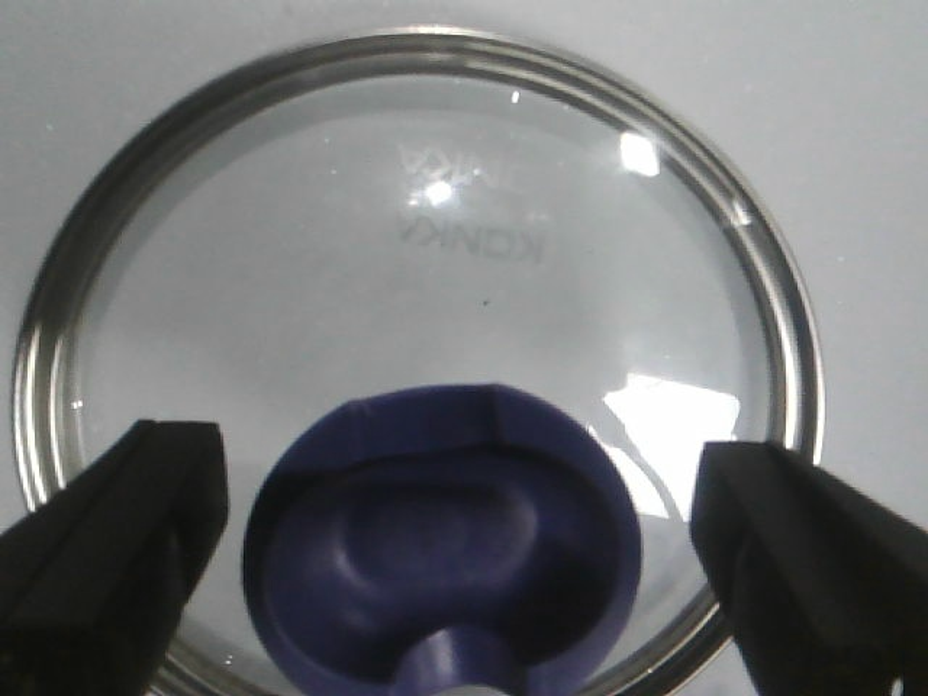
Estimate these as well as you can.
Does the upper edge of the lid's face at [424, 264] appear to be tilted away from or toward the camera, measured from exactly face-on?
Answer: toward the camera
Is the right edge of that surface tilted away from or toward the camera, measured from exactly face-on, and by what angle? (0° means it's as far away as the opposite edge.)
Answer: away from the camera by 1°
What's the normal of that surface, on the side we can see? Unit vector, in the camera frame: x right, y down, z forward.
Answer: (0.07, 0.26, -0.96)
